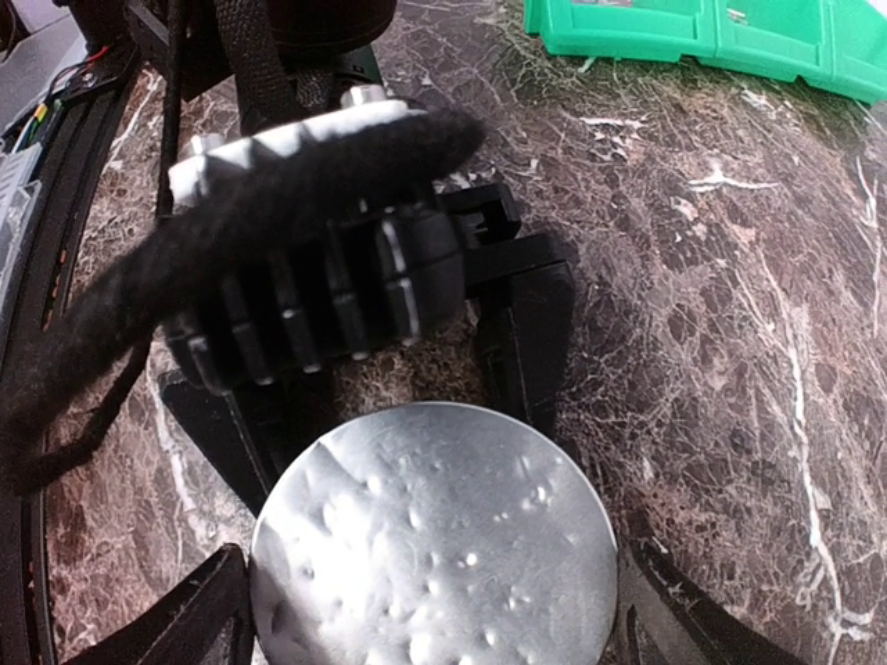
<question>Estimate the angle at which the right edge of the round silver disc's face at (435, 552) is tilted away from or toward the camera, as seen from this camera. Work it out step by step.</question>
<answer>Normal (right, down, forward): (0.03, -0.45, -0.89)
Result: away by 1°</answer>
